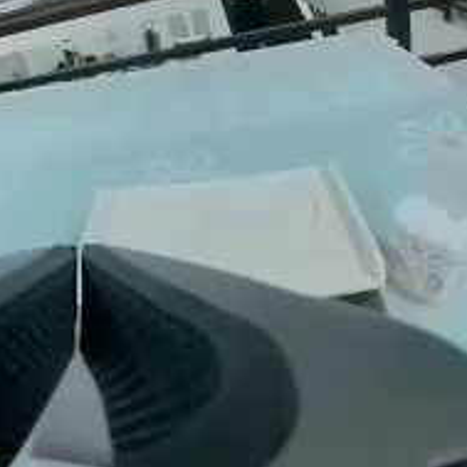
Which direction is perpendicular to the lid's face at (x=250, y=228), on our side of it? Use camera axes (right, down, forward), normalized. (-0.06, -0.66, -0.75)
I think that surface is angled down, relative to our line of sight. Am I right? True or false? false
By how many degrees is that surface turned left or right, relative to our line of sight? left by 3 degrees
